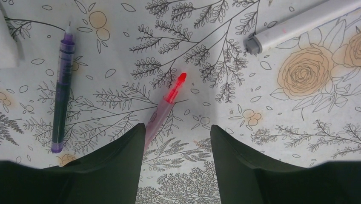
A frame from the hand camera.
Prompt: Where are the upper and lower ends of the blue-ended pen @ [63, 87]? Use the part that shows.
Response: [70, 22] and [56, 152]

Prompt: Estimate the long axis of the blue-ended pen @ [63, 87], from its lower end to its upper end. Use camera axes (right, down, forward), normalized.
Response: (0.36, -0.84, -0.41)

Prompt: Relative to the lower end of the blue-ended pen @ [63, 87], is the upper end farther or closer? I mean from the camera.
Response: Closer

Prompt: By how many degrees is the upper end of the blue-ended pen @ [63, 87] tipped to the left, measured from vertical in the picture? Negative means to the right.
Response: -6

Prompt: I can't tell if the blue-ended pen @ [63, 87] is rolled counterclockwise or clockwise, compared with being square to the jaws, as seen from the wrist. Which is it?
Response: CW

